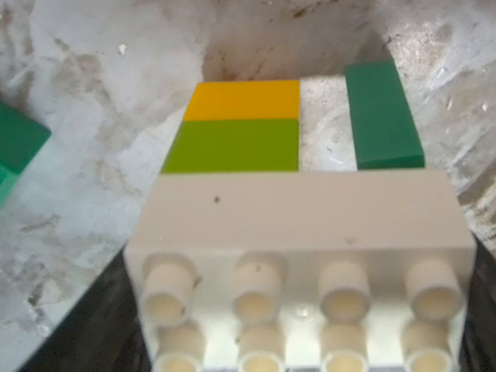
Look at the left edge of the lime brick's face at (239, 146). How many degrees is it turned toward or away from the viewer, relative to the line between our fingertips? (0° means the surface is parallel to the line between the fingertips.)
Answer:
1° toward
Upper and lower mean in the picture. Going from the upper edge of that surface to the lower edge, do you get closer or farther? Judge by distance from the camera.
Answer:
closer
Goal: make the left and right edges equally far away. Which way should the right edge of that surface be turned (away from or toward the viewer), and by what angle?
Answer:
turn it 5° away from the viewer
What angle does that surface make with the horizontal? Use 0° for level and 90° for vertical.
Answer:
89°
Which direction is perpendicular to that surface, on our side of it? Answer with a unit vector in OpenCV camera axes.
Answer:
x=-0.06, y=-0.69, z=-0.73
